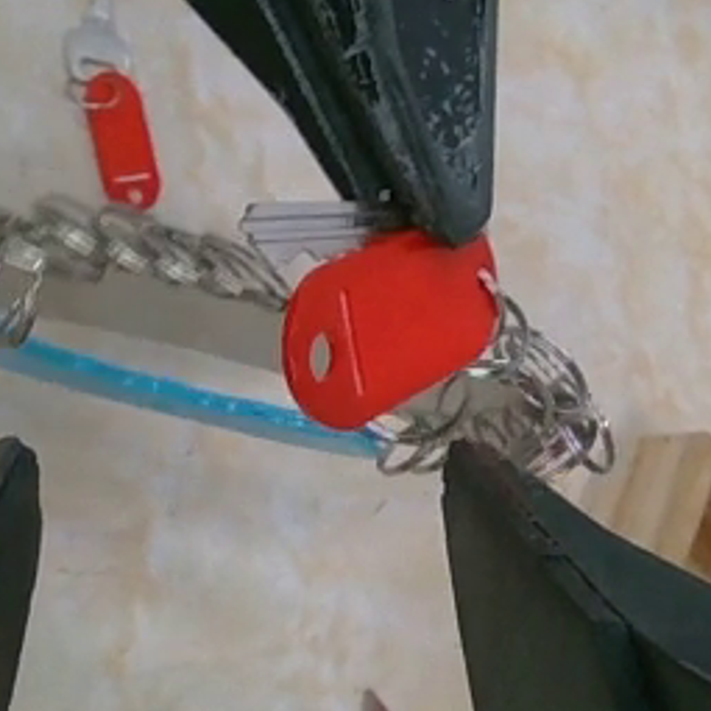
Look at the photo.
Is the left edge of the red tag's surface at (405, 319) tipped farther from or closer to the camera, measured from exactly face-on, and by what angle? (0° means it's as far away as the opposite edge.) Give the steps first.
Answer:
Normal (right, down, forward): [0.74, -0.08, -0.67]
Result: Closer by 51°.
